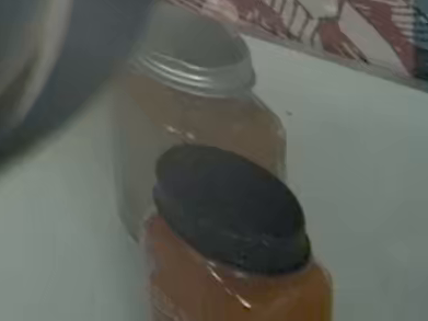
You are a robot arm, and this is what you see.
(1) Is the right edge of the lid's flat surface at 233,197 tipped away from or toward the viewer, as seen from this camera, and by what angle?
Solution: 9° away from the viewer
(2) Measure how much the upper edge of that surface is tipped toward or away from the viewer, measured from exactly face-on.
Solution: 42° away from the viewer
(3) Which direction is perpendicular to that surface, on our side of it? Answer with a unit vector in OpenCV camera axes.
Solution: x=0.11, y=-0.68, z=-0.72
